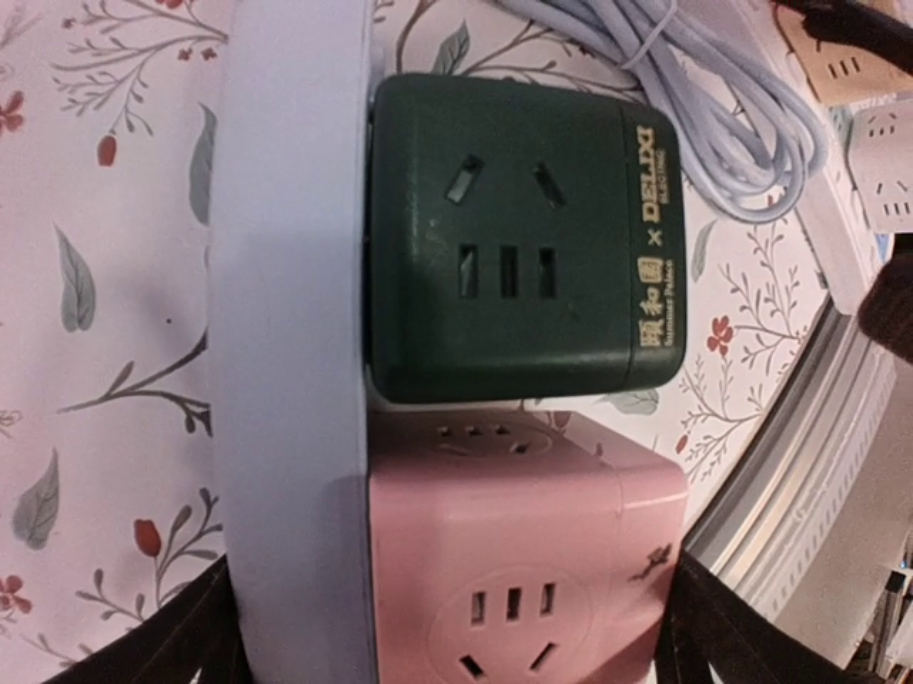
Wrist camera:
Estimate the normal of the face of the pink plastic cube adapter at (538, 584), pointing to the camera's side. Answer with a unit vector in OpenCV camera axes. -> [0.16, 0.03, -0.99]
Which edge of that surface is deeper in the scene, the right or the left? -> Right
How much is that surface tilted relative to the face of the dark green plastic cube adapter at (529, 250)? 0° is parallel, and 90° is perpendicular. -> 3°
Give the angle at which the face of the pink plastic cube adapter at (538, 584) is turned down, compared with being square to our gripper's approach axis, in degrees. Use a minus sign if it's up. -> -24
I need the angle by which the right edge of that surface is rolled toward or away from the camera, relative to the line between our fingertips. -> Away by 9°
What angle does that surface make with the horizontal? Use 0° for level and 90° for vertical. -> 15°
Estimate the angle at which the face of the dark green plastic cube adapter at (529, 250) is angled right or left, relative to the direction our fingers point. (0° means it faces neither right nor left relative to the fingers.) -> Right by 8°
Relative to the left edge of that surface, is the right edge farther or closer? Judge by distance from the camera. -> Farther
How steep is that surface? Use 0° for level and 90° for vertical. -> 16°
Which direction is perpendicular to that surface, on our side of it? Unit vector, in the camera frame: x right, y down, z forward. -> [0.13, 0.08, -0.99]
